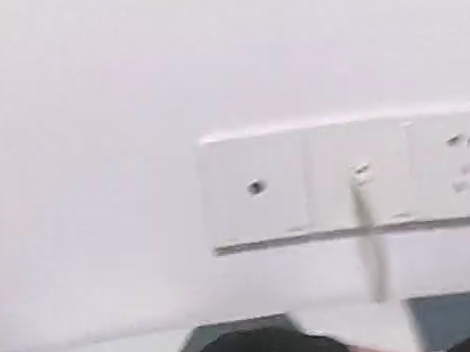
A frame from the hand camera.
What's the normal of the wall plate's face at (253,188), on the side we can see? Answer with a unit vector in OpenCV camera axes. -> x=-0.16, y=0.05, z=-0.98
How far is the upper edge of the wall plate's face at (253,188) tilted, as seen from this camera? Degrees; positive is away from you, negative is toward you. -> -4
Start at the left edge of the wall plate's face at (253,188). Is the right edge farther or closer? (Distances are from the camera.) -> Closer
